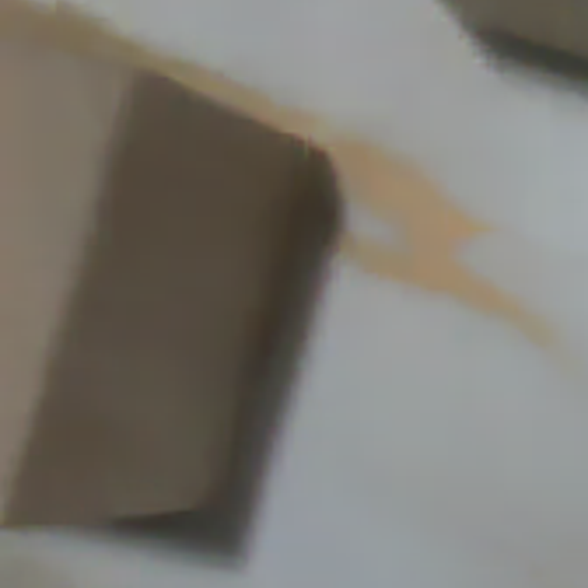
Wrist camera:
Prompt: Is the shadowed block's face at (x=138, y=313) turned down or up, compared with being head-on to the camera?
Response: down

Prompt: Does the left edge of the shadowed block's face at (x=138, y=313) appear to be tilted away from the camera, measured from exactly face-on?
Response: no

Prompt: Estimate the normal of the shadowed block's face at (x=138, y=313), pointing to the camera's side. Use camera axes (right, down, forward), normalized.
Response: [0.89, 0.27, -0.35]

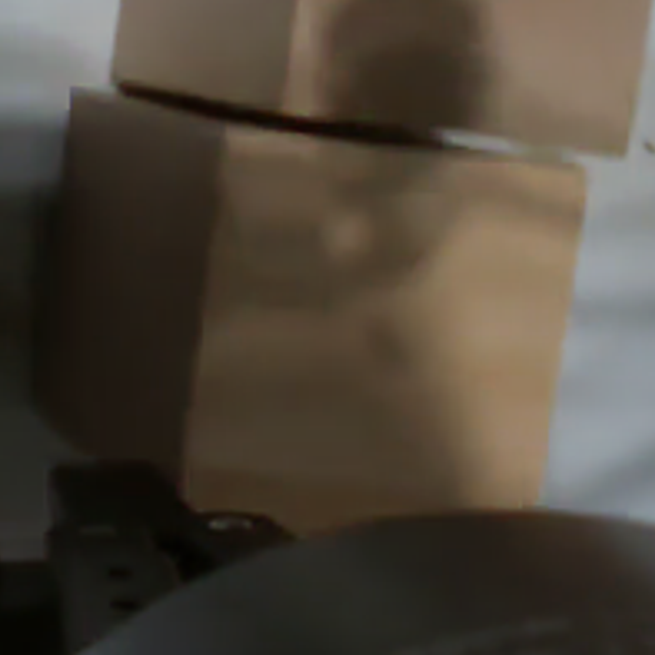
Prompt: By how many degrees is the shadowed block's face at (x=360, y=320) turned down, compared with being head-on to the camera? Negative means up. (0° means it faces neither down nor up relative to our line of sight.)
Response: 15

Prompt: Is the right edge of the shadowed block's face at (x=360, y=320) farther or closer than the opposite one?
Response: farther

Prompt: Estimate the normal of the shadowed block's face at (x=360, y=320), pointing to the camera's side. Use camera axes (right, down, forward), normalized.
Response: [0.50, 0.23, -0.83]

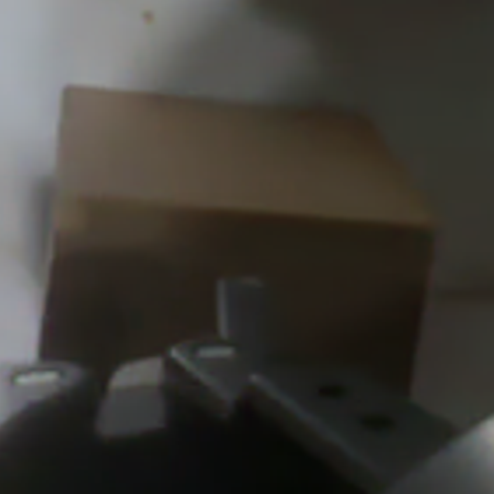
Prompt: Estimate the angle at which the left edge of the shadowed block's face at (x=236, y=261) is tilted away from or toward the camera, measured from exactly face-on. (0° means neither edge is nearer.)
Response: toward by 6 degrees

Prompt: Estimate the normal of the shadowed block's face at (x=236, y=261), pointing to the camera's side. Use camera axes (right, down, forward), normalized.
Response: [0.11, 0.34, -0.93]

